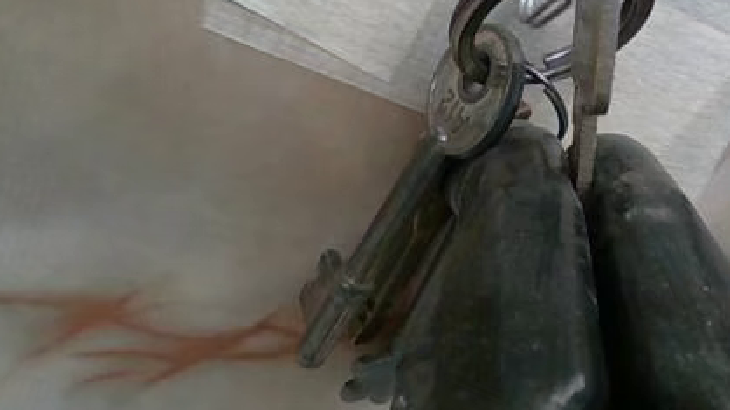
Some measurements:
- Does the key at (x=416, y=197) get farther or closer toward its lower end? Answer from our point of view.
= Farther
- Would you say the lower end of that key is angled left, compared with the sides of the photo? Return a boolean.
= True
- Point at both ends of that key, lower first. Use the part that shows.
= (x=311, y=370) and (x=514, y=36)
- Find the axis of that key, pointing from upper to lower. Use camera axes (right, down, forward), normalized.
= [-0.40, 0.71, 0.58]
